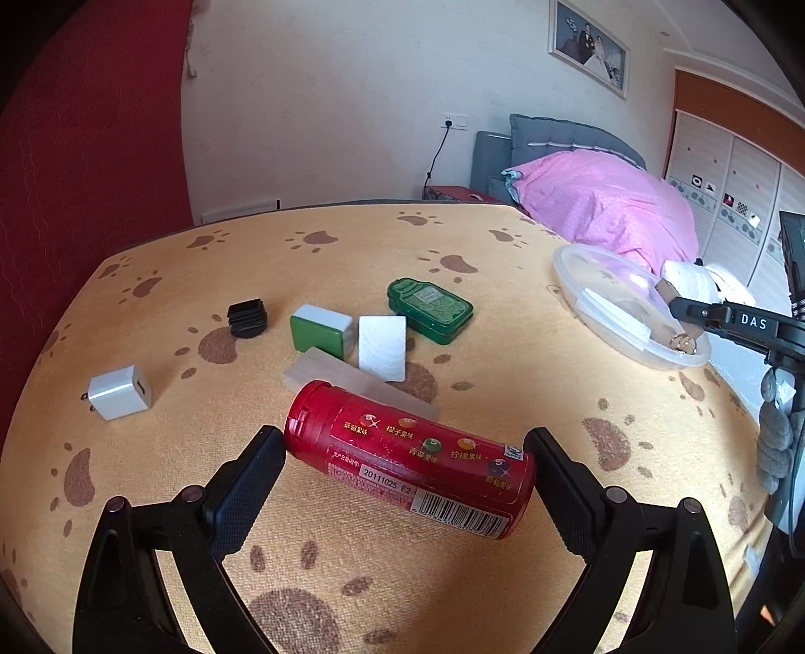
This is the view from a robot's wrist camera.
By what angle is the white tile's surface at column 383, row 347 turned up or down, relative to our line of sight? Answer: Up by 2°
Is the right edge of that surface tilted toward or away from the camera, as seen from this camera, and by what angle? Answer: Away from the camera by 3°
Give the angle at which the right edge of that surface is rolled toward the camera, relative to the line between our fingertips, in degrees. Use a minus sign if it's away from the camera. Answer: -6
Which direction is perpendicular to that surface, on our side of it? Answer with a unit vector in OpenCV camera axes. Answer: x=0.12, y=-0.10, z=-0.99
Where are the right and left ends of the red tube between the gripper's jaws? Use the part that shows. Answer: column 528, row 503 and column 290, row 408
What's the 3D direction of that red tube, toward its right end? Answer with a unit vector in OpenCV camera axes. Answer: x=0.91, y=0.29, z=-0.29
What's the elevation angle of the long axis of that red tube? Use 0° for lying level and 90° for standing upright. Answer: 3°
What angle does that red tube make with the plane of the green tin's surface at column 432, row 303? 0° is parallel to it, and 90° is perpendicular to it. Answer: 4°
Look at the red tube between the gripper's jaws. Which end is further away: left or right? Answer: The left end
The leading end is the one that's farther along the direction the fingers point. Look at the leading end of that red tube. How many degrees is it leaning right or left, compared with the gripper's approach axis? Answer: Left by 69°
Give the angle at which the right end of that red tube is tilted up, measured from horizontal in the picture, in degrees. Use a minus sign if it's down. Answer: -22
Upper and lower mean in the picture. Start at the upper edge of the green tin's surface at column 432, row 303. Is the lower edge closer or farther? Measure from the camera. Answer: Closer
